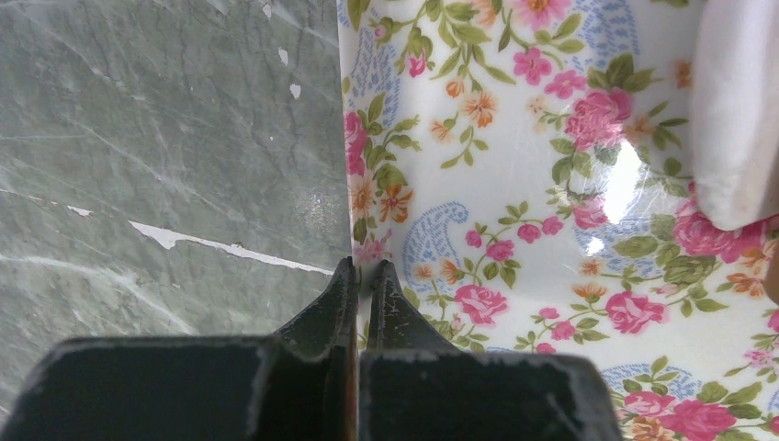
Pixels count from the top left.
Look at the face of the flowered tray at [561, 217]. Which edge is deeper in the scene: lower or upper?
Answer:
lower
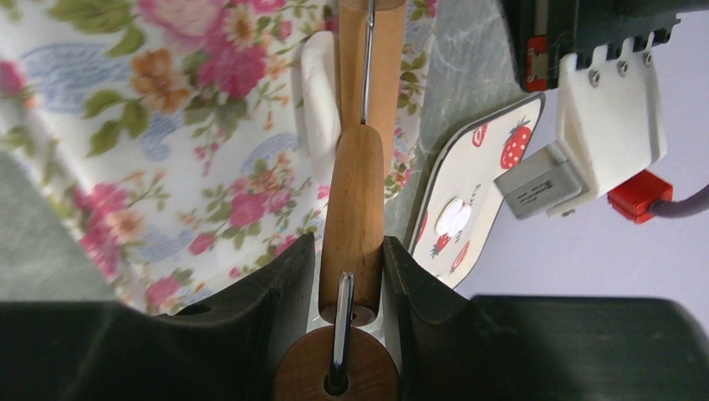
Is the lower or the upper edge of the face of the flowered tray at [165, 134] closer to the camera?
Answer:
upper
